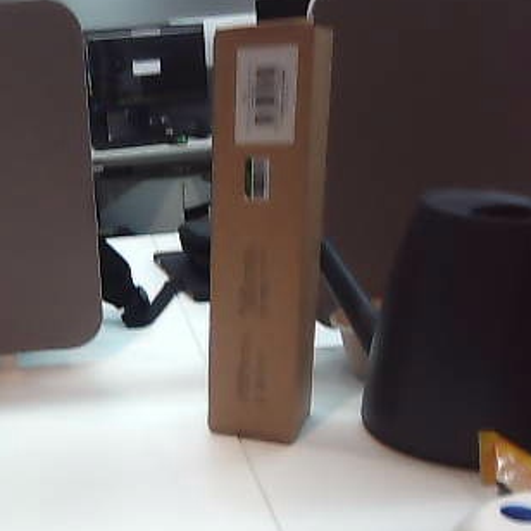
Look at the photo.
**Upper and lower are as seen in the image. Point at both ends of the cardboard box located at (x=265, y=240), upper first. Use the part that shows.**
(x=275, y=20) and (x=257, y=440)

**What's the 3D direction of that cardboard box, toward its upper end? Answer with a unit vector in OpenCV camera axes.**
[0.02, -0.98, -0.22]

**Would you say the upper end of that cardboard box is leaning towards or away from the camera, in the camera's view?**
towards the camera

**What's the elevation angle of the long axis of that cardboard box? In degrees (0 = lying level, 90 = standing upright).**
88 deg

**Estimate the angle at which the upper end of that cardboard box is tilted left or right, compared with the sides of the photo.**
right by 2 deg

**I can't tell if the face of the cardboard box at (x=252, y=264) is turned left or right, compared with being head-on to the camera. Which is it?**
left

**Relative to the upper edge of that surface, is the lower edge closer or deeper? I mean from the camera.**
deeper

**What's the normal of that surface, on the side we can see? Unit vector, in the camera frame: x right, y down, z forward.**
[-0.25, 0.20, -0.95]

